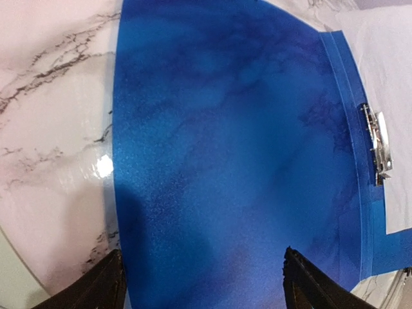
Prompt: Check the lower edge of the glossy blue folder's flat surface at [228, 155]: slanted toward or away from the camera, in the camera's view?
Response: Toward the camera.

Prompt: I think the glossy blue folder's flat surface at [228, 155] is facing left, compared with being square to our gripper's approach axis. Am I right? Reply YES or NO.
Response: NO

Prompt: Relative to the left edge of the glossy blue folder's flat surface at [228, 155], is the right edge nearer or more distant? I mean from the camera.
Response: More distant.

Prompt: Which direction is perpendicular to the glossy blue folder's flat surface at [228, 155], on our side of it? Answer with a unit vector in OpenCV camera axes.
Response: x=0.43, y=-0.18, z=-0.88

